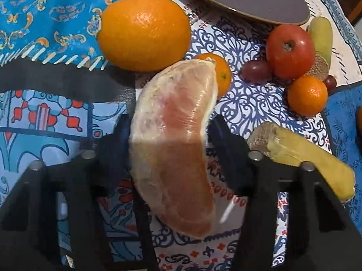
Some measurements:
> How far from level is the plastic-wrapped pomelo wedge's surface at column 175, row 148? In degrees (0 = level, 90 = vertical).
16°
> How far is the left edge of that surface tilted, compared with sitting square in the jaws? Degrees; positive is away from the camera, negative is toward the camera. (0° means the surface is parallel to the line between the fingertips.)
7
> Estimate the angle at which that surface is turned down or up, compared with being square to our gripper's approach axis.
39° up
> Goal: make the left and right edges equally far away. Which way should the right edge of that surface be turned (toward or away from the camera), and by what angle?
turn it 6° away from the camera
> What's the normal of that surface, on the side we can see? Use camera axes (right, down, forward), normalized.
[-0.07, -0.07, -1.00]
